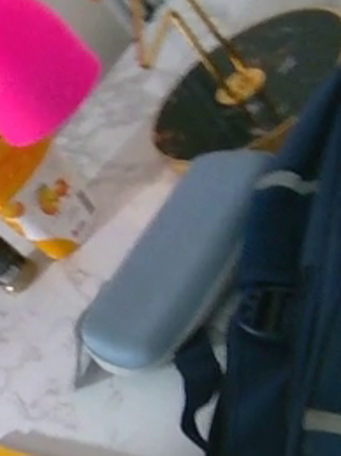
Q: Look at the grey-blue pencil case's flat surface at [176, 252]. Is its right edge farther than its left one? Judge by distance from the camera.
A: No
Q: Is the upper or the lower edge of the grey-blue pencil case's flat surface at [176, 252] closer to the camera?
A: Lower
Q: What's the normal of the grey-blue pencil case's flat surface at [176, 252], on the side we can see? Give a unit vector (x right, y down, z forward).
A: x=-0.53, y=-0.58, z=-0.63
